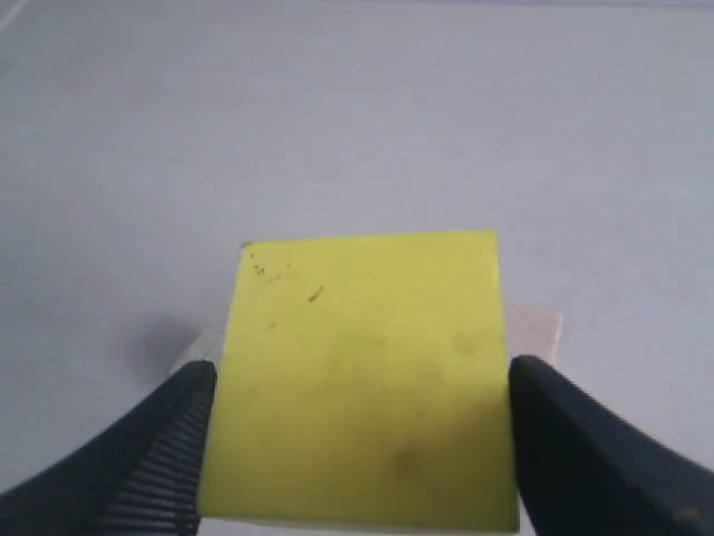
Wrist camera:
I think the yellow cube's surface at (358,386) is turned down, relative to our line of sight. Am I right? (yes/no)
no

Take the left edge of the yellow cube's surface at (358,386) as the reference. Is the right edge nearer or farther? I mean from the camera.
nearer

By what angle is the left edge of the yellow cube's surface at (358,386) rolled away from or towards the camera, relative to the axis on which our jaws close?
away from the camera by 14 degrees

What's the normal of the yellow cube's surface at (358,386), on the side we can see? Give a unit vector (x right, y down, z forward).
x=-0.21, y=-0.48, z=-0.85

